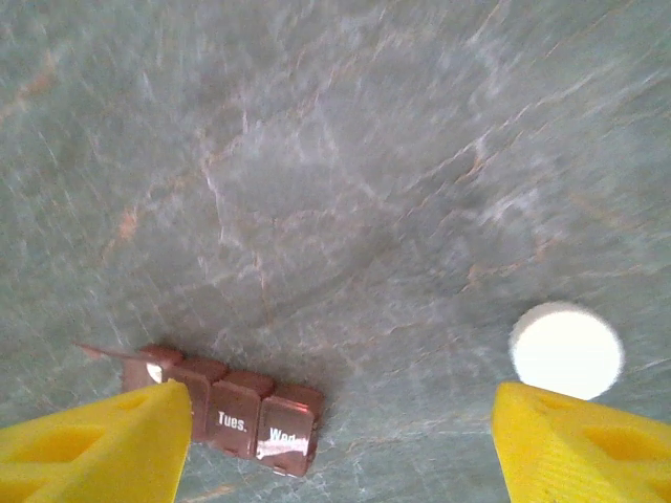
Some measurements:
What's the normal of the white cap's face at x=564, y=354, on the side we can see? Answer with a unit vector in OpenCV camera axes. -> (-0.26, 0.12, -0.96)
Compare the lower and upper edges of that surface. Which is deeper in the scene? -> lower
